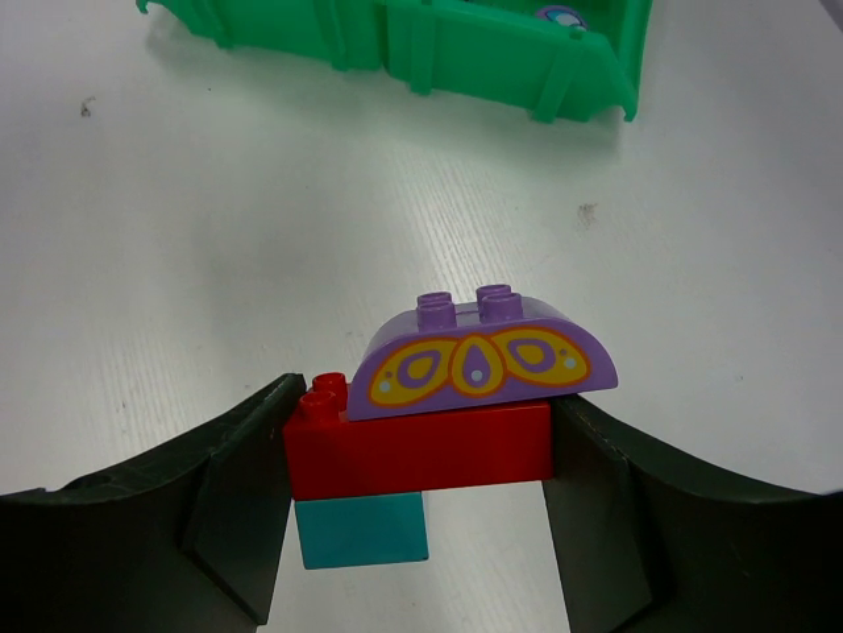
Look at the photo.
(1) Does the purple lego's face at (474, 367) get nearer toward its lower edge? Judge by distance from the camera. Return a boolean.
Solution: false
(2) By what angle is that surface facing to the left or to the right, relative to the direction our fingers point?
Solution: 0°
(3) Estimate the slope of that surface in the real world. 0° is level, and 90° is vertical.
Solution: 25°
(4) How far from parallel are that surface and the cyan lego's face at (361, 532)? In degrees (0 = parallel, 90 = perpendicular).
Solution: 4°
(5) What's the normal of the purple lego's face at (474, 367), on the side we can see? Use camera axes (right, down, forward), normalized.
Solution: x=-0.01, y=0.16, z=-0.99
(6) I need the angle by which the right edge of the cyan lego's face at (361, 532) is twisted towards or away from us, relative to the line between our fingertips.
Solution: away from us by 3°
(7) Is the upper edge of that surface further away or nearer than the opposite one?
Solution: nearer
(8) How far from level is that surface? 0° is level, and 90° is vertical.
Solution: 28°
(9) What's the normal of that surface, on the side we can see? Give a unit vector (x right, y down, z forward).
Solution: x=0.04, y=0.21, z=-0.98
